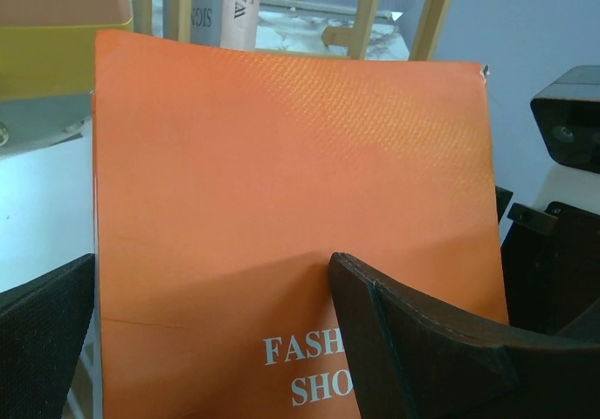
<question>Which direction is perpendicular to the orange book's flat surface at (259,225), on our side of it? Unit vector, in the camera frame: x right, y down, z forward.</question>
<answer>(0.41, -0.11, -0.90)</answer>
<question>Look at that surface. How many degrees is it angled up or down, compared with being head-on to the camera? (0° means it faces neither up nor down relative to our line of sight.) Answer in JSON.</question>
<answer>{"direction": "up", "degrees": 4}</answer>
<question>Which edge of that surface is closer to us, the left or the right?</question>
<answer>Left.</answer>
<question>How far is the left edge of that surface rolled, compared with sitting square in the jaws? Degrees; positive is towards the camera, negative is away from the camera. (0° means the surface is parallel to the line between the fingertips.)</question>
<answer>14</answer>
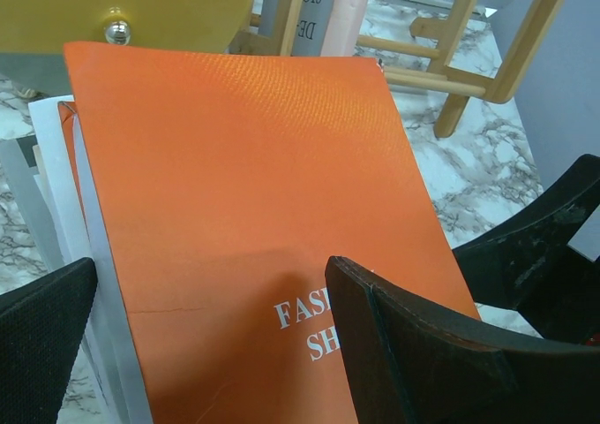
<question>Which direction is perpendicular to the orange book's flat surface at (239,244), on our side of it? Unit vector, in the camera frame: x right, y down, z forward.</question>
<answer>(0.55, -0.29, -0.78)</answer>
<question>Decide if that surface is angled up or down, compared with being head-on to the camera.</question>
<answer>Up.</answer>
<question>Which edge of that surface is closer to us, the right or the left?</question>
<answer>Left.</answer>
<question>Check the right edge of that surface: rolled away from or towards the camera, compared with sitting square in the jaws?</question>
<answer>Away.</answer>
